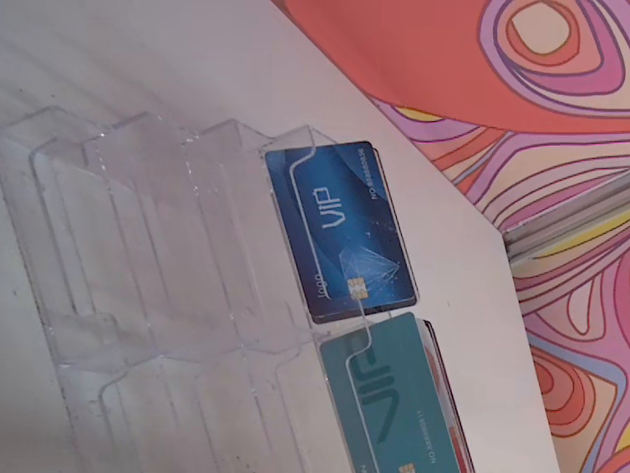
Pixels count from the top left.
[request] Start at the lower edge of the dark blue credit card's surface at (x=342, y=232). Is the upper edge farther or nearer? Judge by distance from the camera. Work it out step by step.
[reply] Normal (right, down, forward): x=-0.20, y=-0.43, z=-0.88
Result: Farther
